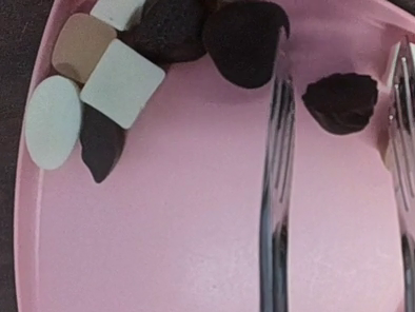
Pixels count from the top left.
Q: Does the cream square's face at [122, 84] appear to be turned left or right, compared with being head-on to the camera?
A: Left
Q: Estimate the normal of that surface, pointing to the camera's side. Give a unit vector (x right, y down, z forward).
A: [-0.13, 0.22, -0.97]
